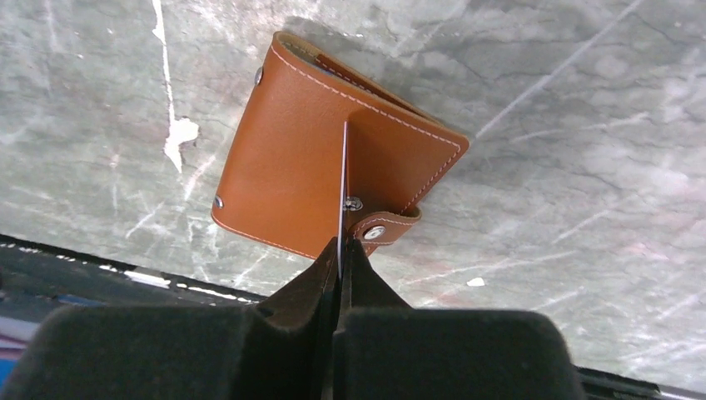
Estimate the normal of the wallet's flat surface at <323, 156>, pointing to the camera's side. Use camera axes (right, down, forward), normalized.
[-0.13, 0.69, -0.72]
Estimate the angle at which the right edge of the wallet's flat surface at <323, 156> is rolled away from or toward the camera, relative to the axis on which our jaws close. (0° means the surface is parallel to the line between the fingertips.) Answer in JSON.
{"direction": "toward", "degrees": 6}
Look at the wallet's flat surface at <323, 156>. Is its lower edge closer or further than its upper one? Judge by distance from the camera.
Further
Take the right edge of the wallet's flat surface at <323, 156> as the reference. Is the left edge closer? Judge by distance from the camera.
No
